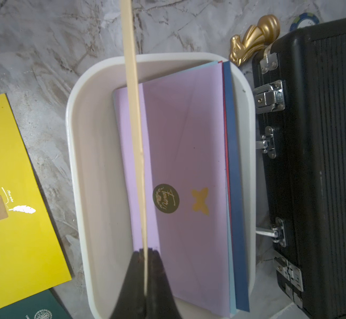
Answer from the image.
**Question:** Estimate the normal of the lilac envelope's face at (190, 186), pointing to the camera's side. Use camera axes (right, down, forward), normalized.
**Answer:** x=-0.32, y=0.18, z=-0.93

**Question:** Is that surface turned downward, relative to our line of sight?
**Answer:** Yes

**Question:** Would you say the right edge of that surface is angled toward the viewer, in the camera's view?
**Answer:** Yes

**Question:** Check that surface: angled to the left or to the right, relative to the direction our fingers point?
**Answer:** Left

